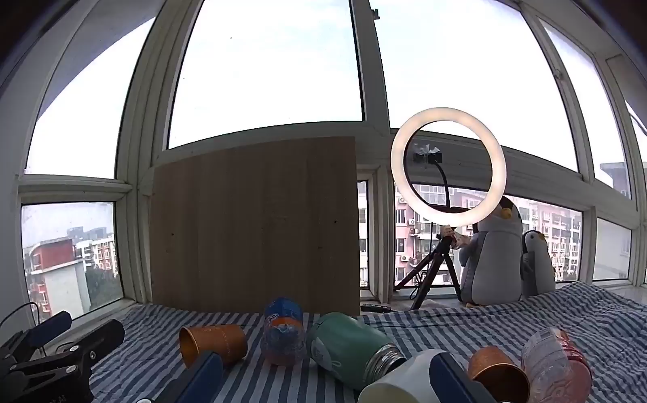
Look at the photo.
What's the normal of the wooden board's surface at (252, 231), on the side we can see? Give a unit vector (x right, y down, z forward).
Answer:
x=-0.06, y=-0.21, z=-0.98
